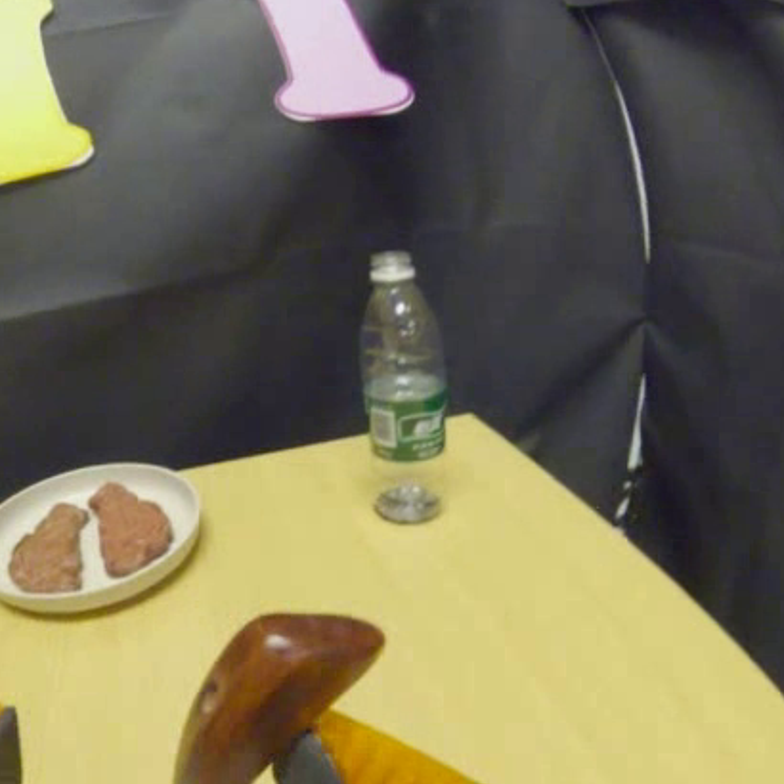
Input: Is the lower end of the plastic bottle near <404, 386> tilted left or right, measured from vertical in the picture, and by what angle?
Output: 3 degrees right.
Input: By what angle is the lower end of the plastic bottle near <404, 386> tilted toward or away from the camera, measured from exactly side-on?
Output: 13 degrees away.
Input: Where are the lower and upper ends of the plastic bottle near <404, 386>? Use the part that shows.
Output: <407, 523> and <390, 251>
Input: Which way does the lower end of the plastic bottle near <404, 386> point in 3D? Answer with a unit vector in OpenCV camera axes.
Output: (0.04, 0.98, 0.22)
